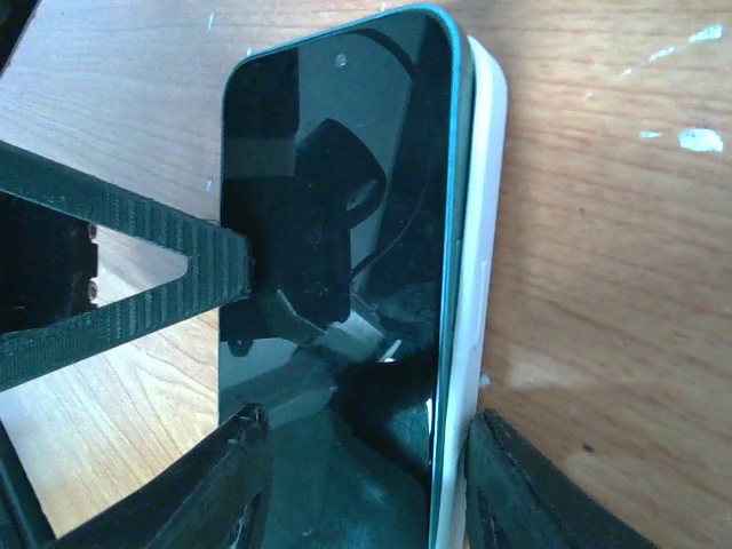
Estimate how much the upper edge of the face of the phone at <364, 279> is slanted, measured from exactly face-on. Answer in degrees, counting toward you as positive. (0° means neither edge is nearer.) 2
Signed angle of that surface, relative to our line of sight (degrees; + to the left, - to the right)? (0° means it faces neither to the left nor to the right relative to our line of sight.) 37
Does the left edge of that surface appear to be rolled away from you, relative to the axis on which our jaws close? yep
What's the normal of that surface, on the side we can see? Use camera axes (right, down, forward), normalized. x=-0.60, y=0.02, z=-0.80
